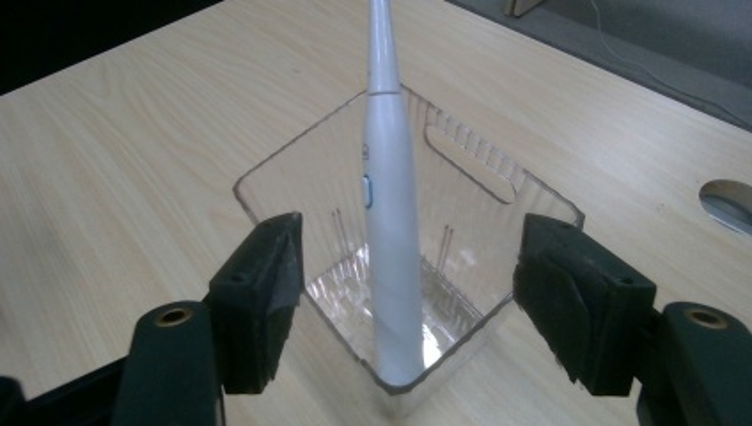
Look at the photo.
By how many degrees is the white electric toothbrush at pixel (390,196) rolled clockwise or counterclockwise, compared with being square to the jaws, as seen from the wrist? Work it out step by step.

Ends: upper (377,0); lower (402,386)
Axis, lower to upper (right, down, forward): x=-0.07, y=-0.99, z=-0.15
Fingers: x=-0.01, y=-0.31, z=0.95
Result: 4° counterclockwise

